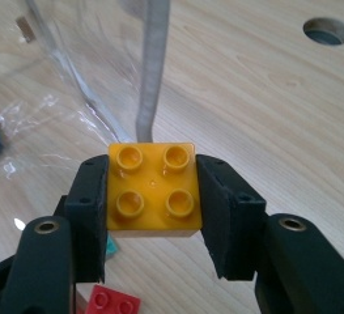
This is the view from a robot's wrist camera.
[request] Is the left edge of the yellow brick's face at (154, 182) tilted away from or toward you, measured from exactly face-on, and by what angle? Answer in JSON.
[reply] {"direction": "toward", "degrees": 4}
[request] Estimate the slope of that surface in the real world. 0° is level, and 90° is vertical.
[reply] 11°
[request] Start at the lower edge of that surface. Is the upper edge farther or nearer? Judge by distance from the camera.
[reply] Farther
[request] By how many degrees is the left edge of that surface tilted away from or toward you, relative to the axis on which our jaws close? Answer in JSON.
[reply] {"direction": "away", "degrees": 2}
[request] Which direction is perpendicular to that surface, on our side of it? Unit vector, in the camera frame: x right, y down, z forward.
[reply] x=0.12, y=-0.34, z=-0.93
